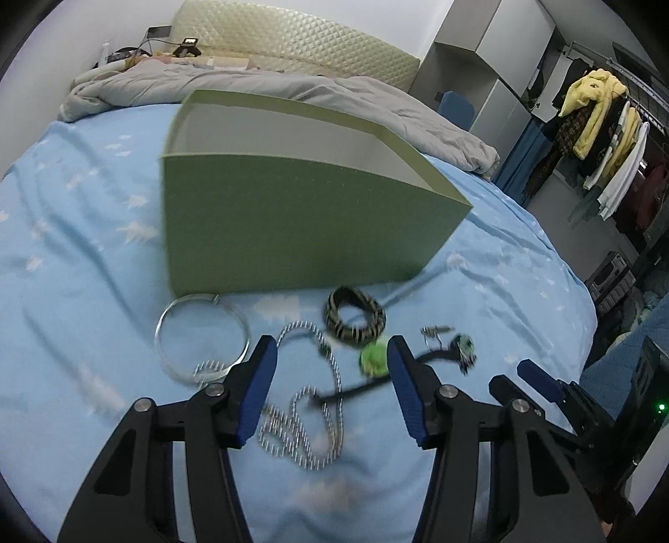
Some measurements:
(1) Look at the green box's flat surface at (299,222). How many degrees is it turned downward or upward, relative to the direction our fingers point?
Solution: down by 36 degrees
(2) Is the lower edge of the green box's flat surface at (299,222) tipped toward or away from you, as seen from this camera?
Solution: away
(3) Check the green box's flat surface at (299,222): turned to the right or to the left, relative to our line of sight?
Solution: right
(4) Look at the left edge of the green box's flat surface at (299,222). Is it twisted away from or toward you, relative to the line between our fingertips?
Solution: toward
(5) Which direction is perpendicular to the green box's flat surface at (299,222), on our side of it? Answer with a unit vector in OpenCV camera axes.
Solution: (0.37, 0.73, -0.58)
